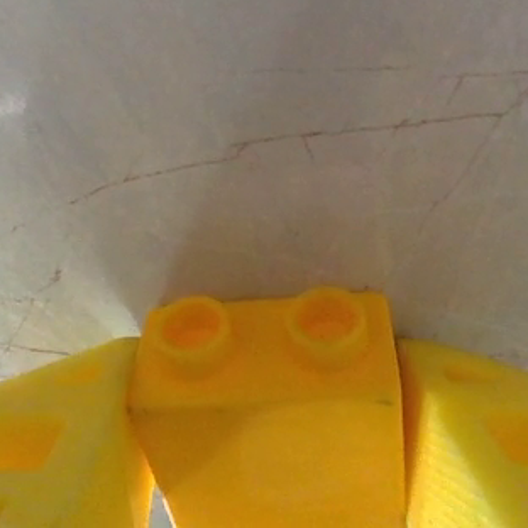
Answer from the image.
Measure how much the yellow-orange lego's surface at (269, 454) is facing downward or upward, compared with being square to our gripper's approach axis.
downward by 4°

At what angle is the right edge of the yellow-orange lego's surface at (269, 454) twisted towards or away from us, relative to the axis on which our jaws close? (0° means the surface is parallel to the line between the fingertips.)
towards us by 2°

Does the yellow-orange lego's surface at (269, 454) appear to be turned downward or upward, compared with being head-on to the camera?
downward

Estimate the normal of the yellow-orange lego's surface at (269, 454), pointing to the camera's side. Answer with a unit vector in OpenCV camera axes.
[-0.03, 0.67, -0.74]

